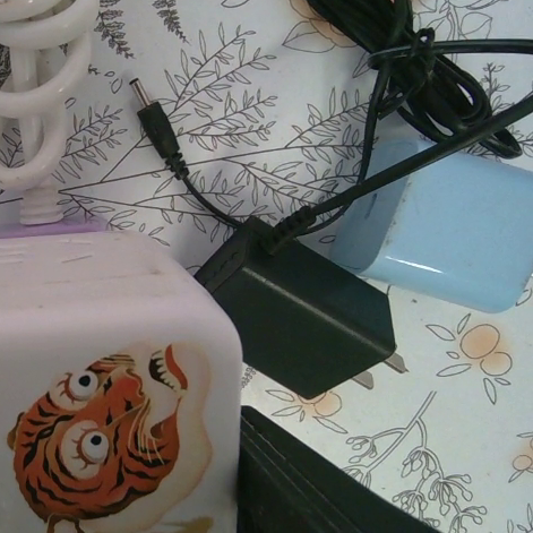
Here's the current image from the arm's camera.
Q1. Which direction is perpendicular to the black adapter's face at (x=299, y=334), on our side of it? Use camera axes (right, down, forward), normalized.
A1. x=-0.03, y=0.59, z=-0.81

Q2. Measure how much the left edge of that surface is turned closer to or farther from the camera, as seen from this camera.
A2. farther by 1°

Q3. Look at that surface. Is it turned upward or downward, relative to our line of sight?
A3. down

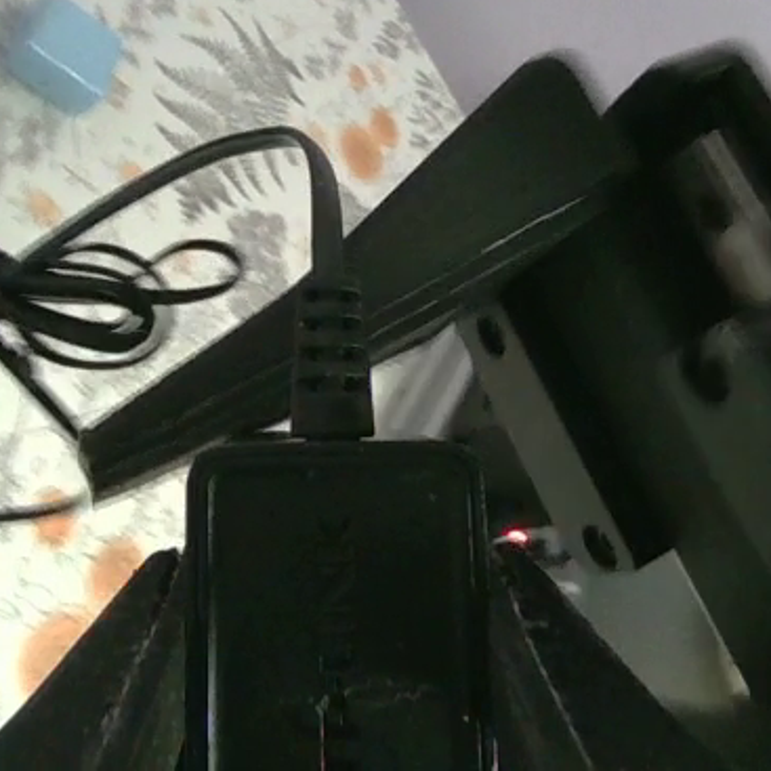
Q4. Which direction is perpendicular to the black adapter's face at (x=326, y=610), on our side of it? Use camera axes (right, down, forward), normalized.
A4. x=0.08, y=-0.10, z=-0.99

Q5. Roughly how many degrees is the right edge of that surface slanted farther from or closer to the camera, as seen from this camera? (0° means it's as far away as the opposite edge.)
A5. farther by 1°

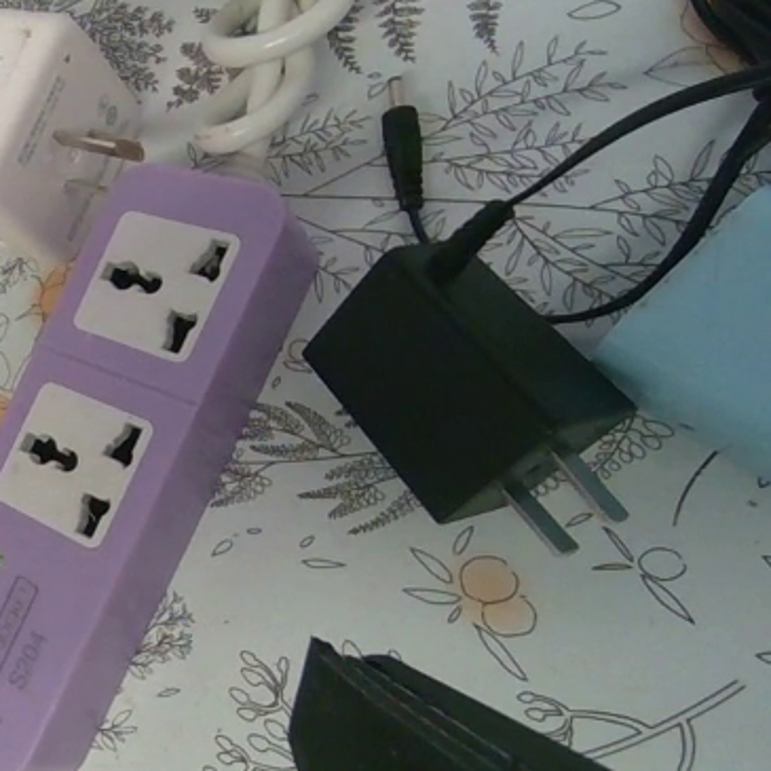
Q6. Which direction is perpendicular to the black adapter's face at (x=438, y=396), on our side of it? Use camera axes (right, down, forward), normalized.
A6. x=-0.57, y=0.08, z=-0.82

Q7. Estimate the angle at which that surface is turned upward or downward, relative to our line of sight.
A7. down by 6°

